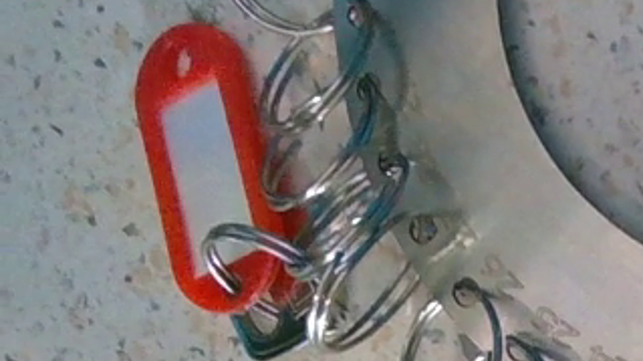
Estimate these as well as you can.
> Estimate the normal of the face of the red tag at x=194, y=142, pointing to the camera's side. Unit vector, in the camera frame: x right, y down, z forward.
[-0.64, -0.09, -0.76]
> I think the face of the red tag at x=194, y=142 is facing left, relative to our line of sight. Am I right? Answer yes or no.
Yes
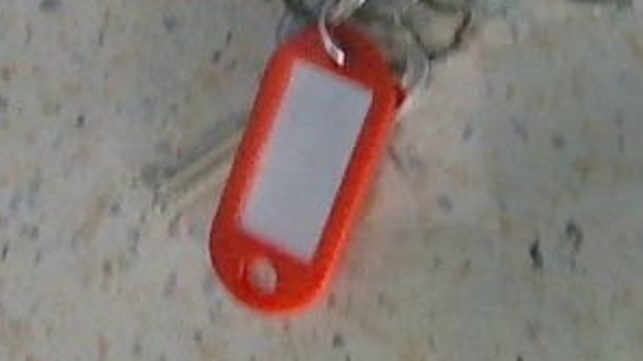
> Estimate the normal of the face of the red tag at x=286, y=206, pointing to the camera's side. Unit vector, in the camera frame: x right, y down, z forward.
[-0.39, 0.11, -0.92]
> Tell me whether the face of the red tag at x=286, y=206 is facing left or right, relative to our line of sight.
Left
